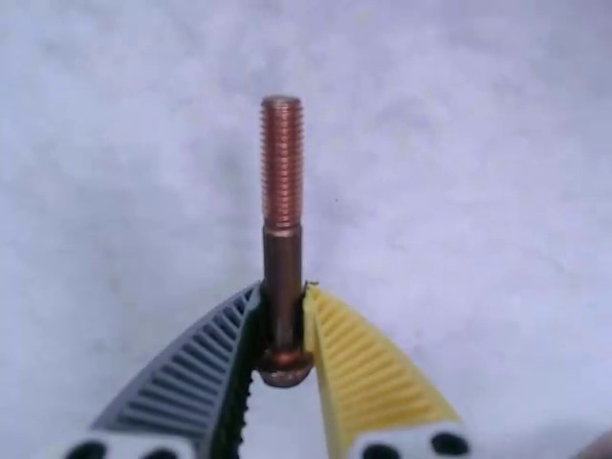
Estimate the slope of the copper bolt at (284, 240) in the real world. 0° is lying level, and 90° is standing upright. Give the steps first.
Ends: upper (285, 96); lower (283, 386)
Axis, lower to upper (right, down, forward): x=0.02, y=-0.93, z=-0.37
Up: x=-0.10, y=0.35, z=-0.93
Result: 1°
